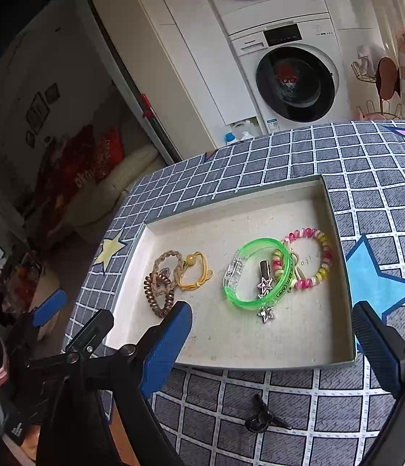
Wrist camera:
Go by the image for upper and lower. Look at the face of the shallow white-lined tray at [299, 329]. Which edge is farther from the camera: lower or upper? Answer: Upper
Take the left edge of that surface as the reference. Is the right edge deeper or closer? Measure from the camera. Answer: Closer
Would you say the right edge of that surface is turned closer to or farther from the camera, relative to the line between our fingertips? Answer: Closer
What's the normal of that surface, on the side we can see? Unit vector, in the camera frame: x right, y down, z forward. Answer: (-0.51, -0.61, -0.60)
